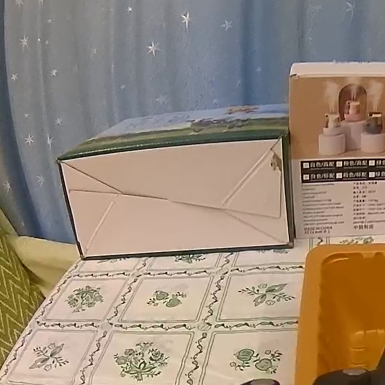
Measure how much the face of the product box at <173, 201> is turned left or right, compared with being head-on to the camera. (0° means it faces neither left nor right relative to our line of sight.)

left by 19°

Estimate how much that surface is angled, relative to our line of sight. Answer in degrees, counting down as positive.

20

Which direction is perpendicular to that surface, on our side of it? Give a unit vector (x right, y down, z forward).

(-0.27, 0.31, -0.91)

